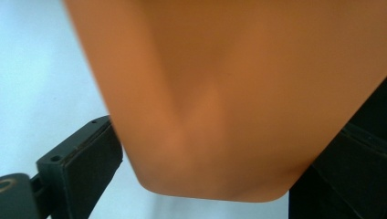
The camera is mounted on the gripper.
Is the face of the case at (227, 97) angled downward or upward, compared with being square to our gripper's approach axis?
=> down
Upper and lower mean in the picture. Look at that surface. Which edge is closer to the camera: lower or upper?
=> upper
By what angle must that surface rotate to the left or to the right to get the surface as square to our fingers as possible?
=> turn it 4 degrees right
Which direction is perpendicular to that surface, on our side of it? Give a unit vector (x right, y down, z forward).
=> (-0.06, 0.71, -0.70)
